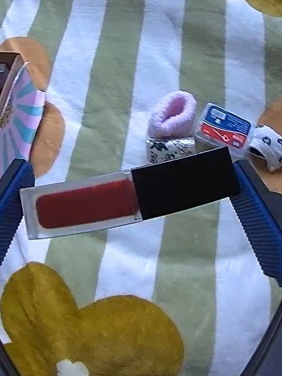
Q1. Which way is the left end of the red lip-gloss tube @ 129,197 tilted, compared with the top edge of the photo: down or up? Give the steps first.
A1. Ends: left 23,216; right 234,169
Result: down

